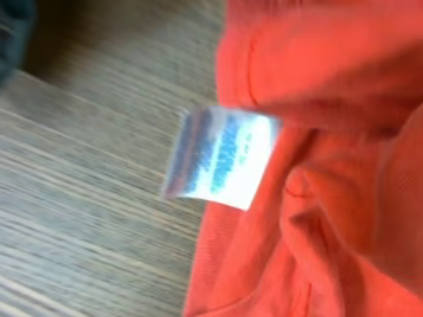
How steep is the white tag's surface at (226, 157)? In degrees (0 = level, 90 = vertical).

1°

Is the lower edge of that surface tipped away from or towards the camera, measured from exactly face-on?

Away

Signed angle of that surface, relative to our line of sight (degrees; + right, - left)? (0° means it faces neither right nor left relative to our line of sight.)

-10

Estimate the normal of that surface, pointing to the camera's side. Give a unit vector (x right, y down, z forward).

(-0.20, 0.17, -0.97)

